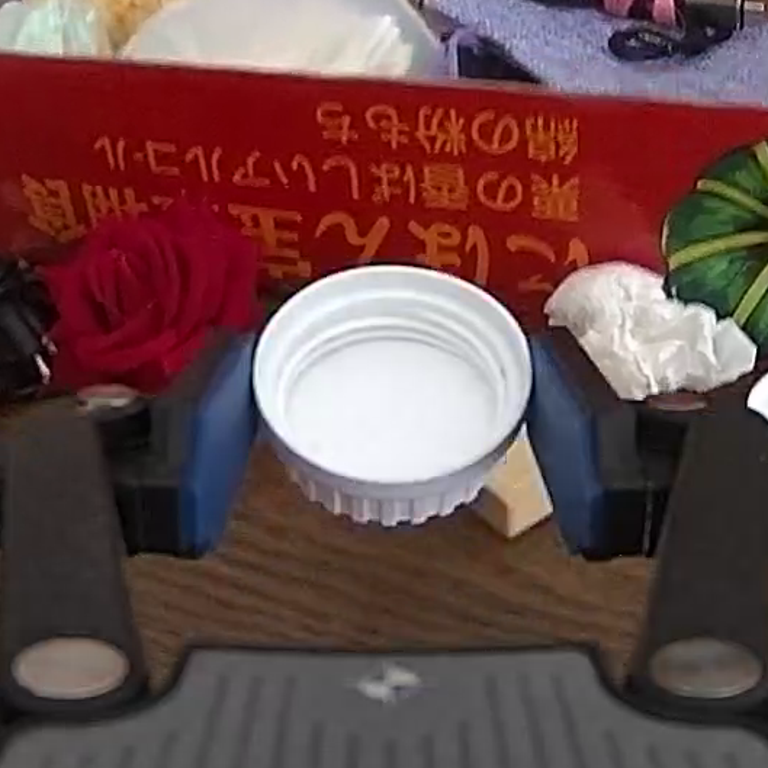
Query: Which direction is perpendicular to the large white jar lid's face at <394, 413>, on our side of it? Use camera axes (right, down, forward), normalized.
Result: x=-0.01, y=-0.65, z=-0.76
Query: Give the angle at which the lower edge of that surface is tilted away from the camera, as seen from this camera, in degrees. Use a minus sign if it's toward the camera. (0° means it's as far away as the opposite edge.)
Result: -39
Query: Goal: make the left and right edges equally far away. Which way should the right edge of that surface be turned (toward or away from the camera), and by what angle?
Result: 0 degrees.
